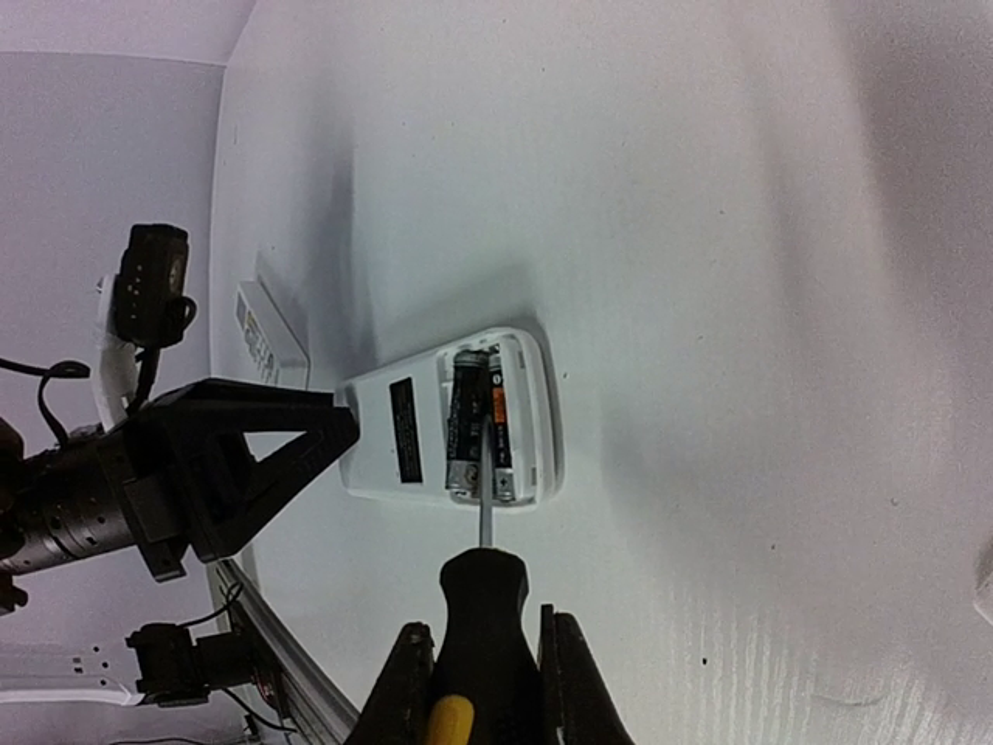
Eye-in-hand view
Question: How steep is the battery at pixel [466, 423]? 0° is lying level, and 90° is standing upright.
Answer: 7 degrees

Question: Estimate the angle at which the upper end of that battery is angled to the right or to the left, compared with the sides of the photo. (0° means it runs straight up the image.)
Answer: to the right by 5 degrees

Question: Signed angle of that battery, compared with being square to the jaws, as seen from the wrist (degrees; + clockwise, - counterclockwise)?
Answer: 7

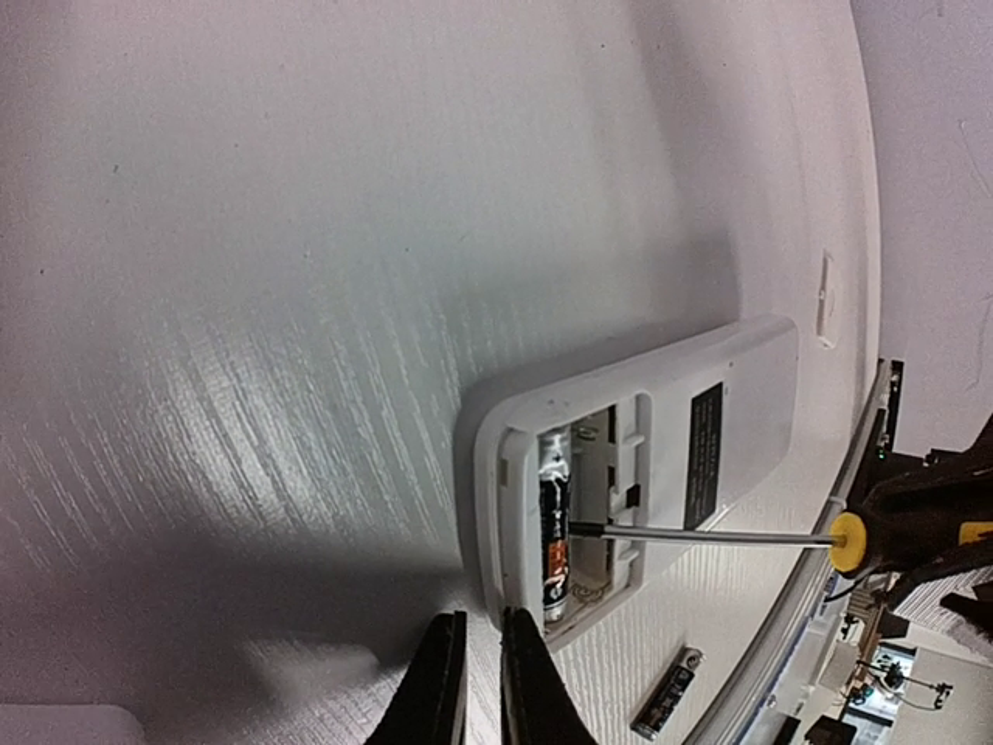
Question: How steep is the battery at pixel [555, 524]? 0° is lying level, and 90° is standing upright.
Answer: 0 degrees

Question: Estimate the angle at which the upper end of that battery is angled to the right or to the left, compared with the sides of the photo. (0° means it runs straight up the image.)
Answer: to the left by 1 degree

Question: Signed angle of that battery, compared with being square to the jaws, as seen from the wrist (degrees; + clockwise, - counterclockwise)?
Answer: -4

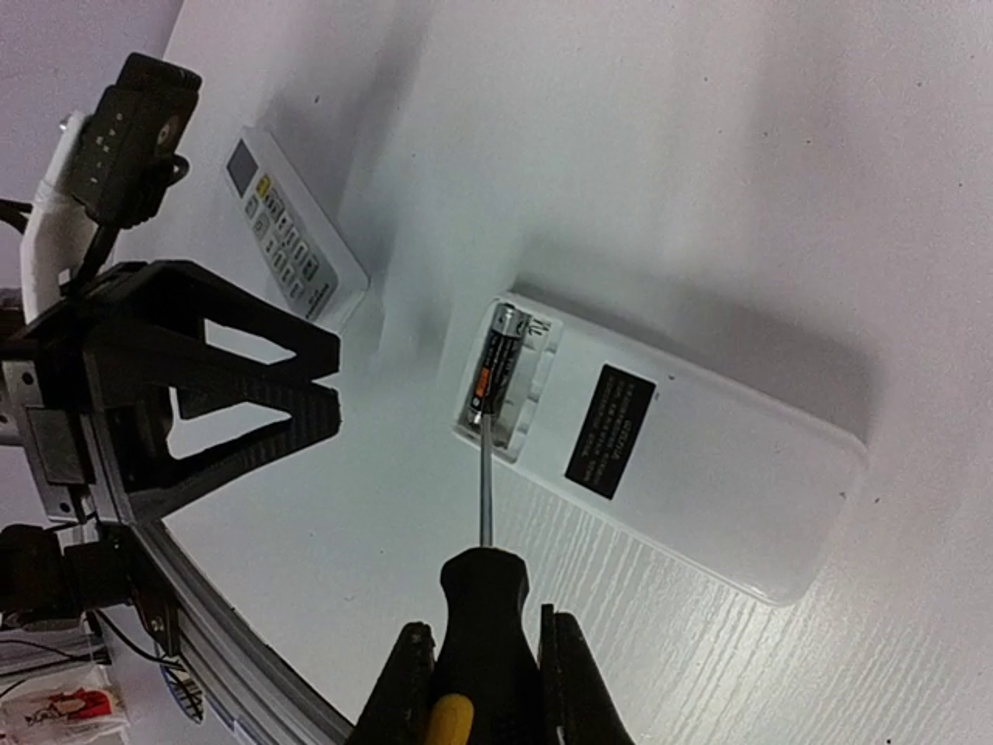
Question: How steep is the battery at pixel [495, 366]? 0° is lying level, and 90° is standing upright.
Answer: 1 degree

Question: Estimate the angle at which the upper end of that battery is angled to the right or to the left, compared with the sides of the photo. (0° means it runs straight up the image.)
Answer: to the right by 18 degrees

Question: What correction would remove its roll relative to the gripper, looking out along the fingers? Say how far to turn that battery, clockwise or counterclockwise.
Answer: turn it counterclockwise by 19 degrees

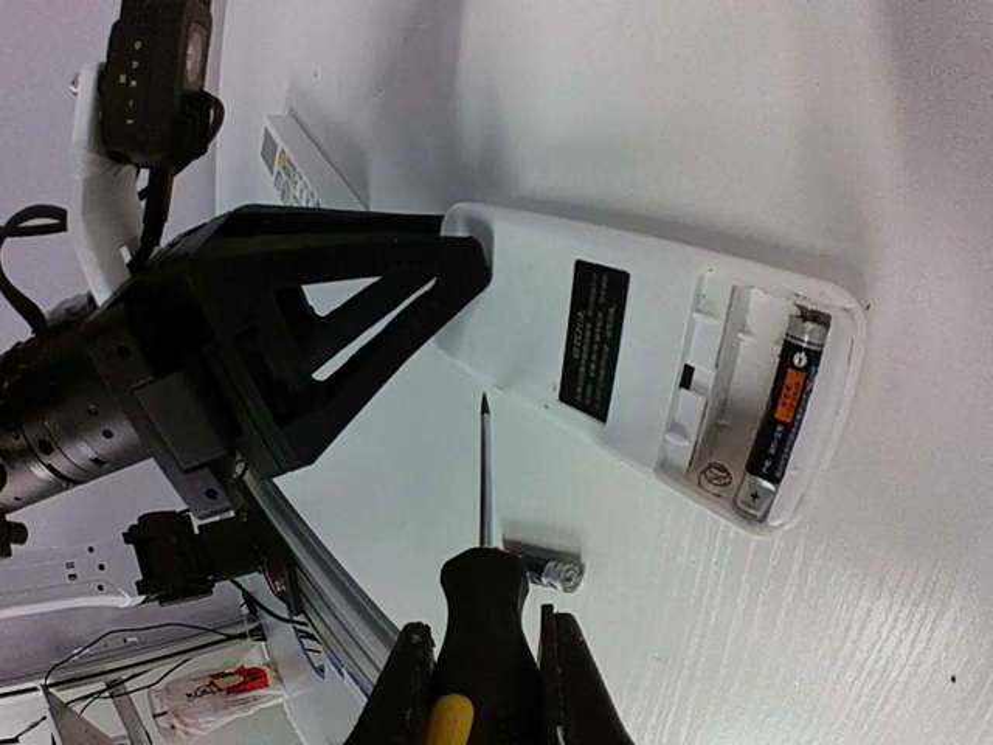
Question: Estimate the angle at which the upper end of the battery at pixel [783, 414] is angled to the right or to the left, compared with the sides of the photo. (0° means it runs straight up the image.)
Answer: to the right by 17 degrees

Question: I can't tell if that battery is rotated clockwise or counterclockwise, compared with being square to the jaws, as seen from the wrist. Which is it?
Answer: clockwise

